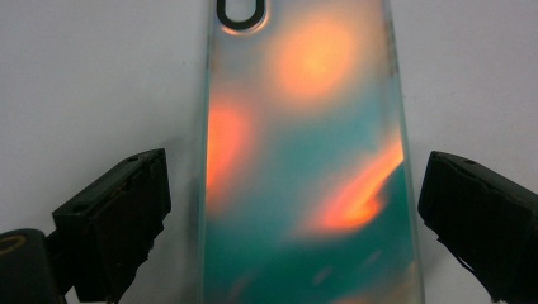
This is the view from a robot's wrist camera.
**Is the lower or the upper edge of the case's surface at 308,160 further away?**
Upper.

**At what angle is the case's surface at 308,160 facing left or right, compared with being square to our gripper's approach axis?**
Left by 2°.

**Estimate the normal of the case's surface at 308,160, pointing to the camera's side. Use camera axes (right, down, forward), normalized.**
[-0.03, -0.21, -0.98]

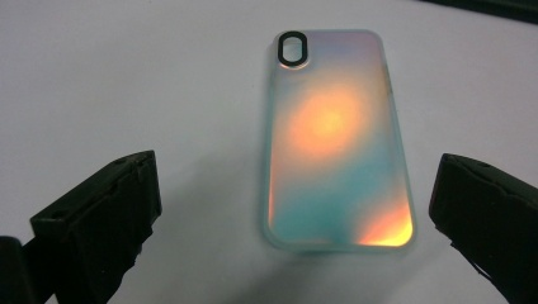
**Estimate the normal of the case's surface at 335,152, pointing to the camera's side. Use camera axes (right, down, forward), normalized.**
[-0.04, -0.44, -0.90]

